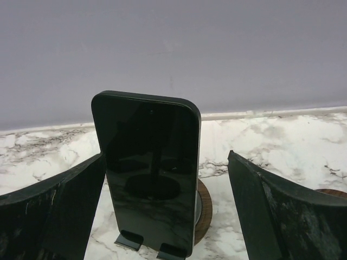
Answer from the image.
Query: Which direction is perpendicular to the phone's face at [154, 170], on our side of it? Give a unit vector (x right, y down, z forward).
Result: (-0.24, 0.49, -0.84)
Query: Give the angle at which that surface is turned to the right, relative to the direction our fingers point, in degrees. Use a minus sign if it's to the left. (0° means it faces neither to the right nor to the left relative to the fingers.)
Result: -14
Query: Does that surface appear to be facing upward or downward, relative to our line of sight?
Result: down
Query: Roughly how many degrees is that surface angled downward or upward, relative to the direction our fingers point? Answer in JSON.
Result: {"direction": "up", "degrees": 19}
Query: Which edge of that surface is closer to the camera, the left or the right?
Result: the right edge
